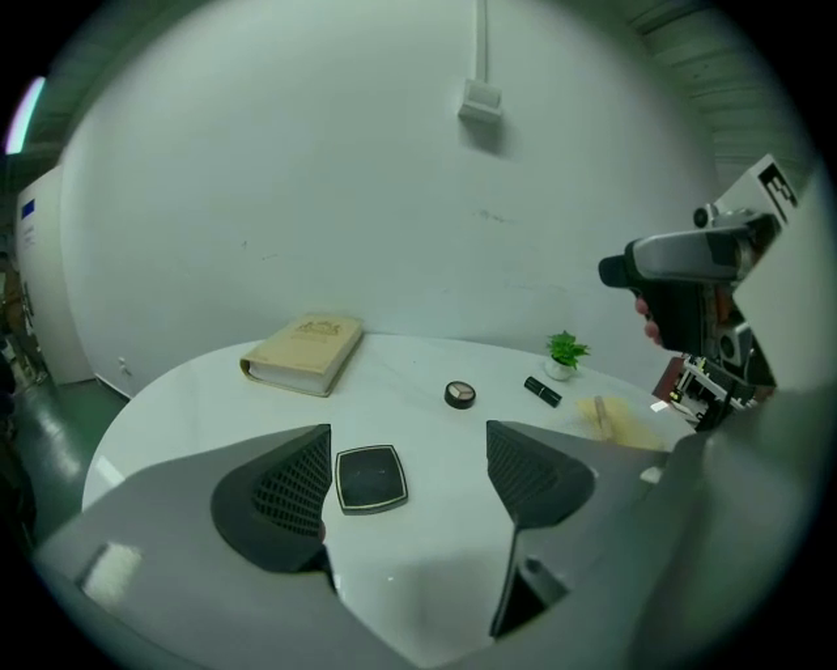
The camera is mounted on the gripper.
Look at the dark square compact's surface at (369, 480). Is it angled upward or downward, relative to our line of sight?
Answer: upward
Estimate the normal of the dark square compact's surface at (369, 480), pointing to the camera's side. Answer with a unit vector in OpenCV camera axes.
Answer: [0.14, -0.88, -0.45]
